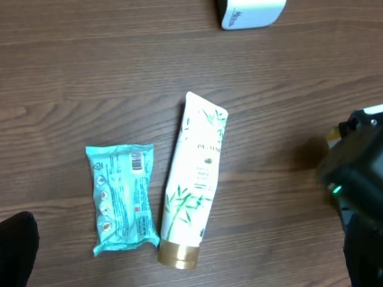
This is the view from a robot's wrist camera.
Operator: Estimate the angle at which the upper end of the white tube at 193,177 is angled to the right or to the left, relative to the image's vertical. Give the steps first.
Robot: Ends: upper 209,95; lower 175,267
Result: 11 deg right
